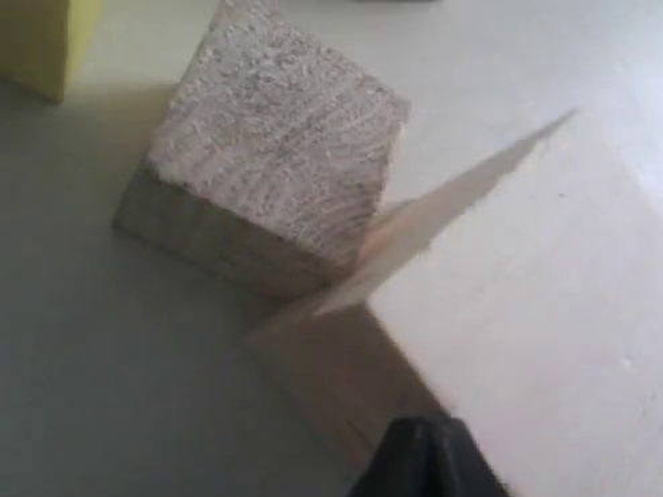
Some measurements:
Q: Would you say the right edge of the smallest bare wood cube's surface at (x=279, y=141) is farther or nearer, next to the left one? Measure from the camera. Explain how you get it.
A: Normal (right, down, forward): [0.38, -0.22, -0.90]
Result: Farther.
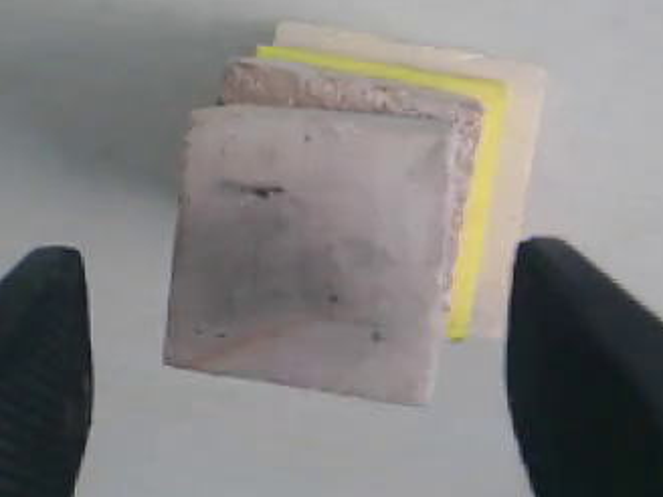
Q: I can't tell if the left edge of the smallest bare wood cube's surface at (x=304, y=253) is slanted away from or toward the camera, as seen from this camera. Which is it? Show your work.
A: Normal (right, down, forward): [-0.16, 0.22, -0.96]
Result: Away.
